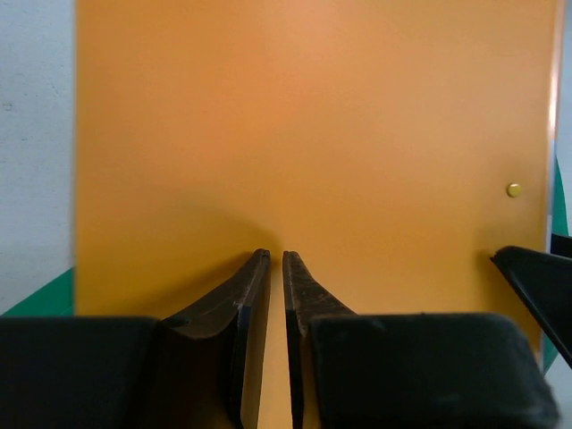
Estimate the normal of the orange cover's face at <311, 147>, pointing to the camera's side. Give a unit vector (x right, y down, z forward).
[0.36, 0.06, -0.93]

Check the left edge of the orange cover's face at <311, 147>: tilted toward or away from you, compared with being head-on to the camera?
Toward

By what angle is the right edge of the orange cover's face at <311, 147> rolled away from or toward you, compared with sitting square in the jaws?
Away by 22°

